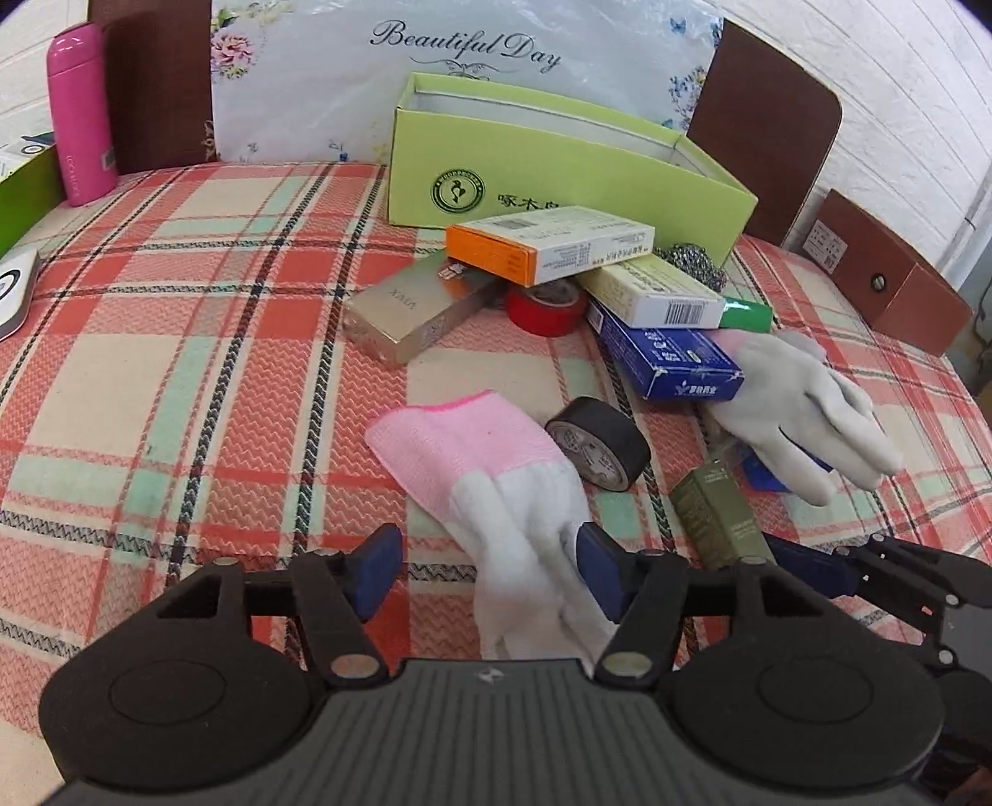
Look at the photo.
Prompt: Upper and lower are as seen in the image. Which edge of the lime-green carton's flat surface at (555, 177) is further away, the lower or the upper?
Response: Lower.

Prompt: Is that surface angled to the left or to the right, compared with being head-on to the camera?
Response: Right.

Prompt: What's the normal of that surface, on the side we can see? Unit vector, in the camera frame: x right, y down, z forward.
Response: x=0.08, y=0.78, z=-0.62

